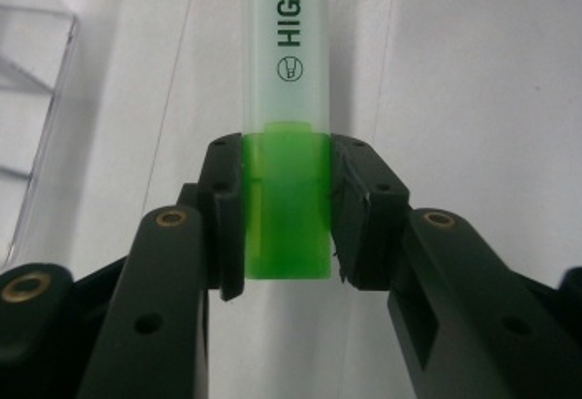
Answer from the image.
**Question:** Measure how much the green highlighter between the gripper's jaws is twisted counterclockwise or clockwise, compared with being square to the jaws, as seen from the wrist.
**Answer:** clockwise by 2°

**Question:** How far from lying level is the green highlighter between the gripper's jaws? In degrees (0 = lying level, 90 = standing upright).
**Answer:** 7°

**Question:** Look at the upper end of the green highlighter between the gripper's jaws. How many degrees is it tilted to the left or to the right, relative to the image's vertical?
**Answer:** to the right by 2°

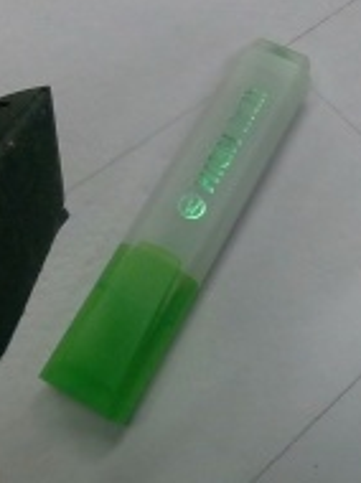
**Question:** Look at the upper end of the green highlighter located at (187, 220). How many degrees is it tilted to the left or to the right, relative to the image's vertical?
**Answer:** to the right by 30°

